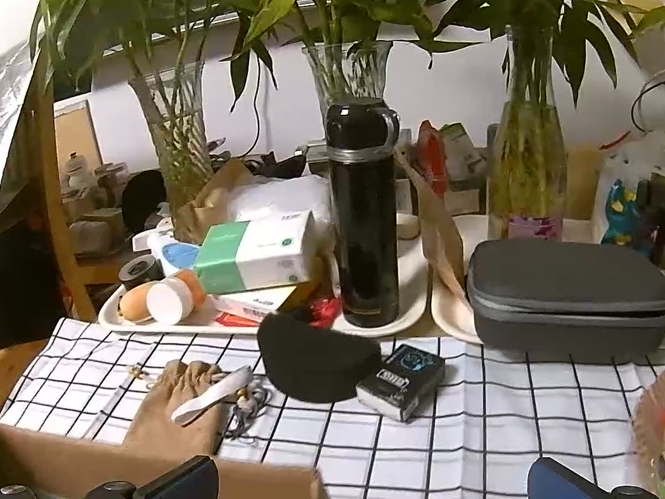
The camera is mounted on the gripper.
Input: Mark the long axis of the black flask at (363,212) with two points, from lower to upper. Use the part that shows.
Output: (374,327) and (352,98)
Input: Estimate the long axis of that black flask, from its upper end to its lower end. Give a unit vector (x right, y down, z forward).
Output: x=0.12, y=0.88, z=0.46
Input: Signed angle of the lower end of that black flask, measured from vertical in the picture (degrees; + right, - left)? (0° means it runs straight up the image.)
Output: 5
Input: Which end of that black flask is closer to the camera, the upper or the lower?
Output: Upper
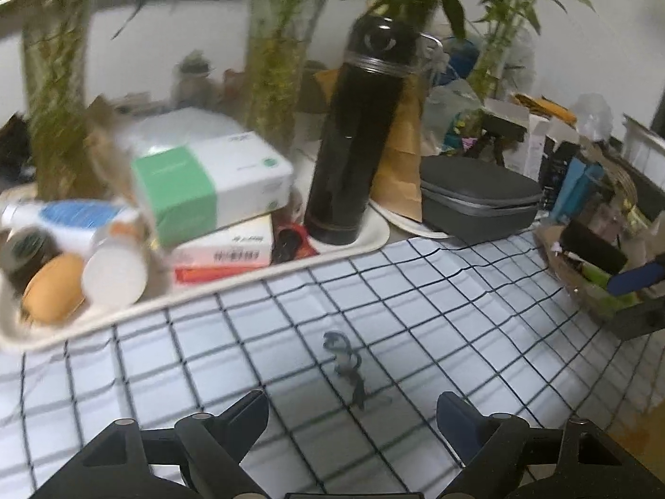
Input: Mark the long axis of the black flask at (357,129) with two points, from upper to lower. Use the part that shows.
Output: (388,18) and (329,243)
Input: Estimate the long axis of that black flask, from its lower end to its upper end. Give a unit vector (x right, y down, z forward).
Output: x=0.19, y=-0.80, z=-0.57
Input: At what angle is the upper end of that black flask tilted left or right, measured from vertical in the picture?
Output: 15° right
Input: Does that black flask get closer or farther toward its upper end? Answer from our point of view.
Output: Closer
